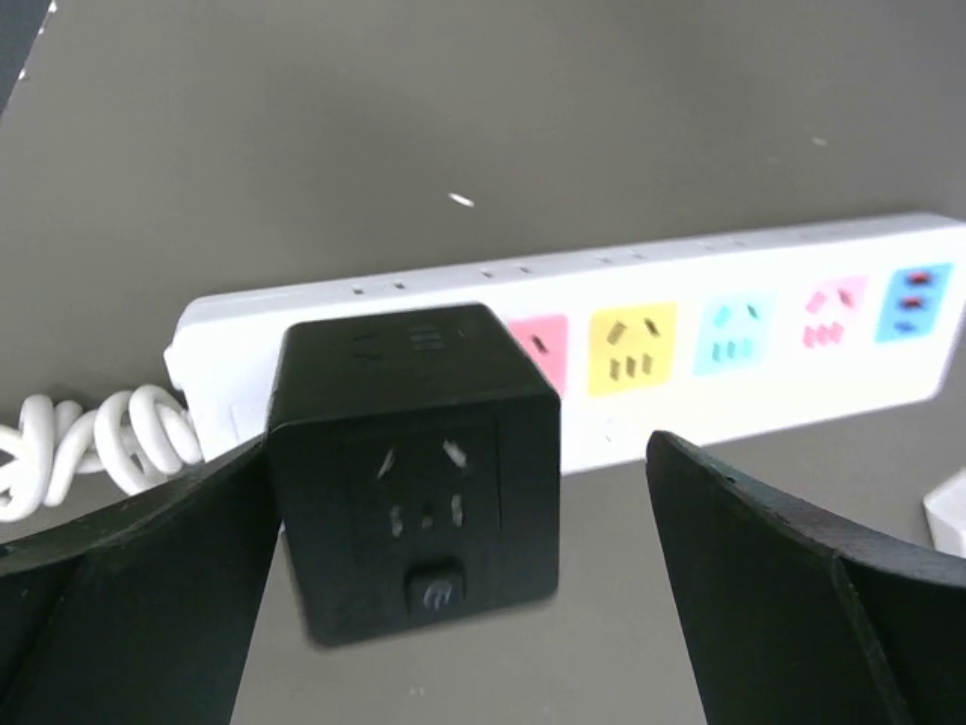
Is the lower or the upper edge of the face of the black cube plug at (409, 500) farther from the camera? The lower edge
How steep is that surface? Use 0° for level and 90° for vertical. 1°
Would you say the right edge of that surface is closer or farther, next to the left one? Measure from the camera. Farther
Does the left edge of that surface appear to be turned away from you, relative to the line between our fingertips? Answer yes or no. No
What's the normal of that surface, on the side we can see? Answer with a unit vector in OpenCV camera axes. (0.25, 0.41, -0.87)
